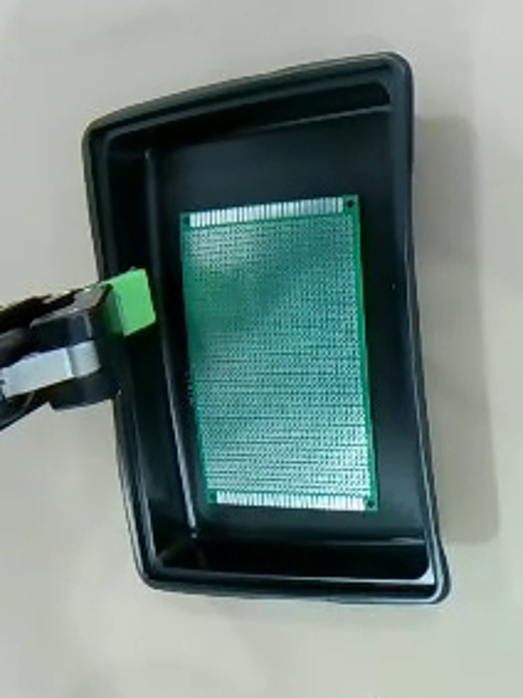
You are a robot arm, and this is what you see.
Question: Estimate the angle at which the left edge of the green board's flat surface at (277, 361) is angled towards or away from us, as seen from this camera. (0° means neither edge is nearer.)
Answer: away from us by 29 degrees

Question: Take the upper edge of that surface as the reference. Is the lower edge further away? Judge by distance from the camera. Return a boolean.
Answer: true

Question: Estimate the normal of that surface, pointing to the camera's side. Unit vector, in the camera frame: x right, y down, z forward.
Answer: x=-0.50, y=0.15, z=-0.85

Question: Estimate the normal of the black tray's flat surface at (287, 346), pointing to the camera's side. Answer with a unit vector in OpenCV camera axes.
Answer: x=-0.50, y=0.15, z=-0.85

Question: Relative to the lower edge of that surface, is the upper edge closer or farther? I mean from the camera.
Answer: closer

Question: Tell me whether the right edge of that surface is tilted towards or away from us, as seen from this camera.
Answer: towards us

